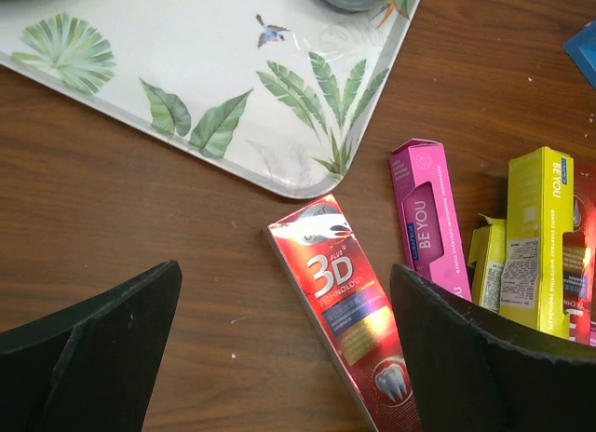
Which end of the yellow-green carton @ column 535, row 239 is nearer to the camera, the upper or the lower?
Lower

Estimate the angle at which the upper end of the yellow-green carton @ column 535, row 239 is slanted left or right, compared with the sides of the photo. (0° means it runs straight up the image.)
Right by 4 degrees

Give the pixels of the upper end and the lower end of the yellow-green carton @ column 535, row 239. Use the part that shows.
column 541, row 147 and column 528, row 331

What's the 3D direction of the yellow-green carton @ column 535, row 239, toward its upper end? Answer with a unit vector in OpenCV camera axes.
x=0.23, y=-0.94, z=0.23

